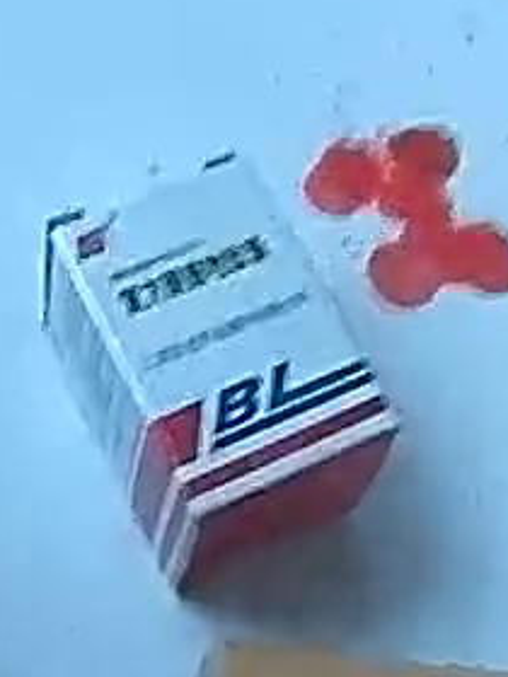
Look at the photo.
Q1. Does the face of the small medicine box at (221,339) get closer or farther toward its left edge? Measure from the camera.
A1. Closer

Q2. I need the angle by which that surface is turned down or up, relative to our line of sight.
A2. 27 deg up

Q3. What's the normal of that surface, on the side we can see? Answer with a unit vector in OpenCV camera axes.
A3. (0.16, -0.45, -0.88)

